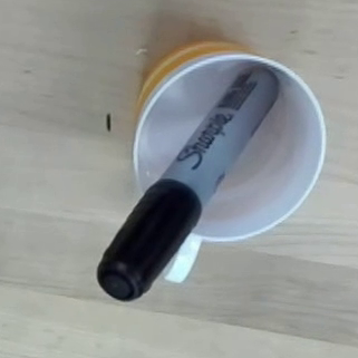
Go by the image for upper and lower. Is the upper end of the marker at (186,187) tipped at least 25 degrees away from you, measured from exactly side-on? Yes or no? yes
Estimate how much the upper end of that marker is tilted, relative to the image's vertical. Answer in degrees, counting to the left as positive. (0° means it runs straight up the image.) -35
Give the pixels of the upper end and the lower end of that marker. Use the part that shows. (268,69) and (111,296)
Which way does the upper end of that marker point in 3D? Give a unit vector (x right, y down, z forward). [0.41, -0.58, 0.71]
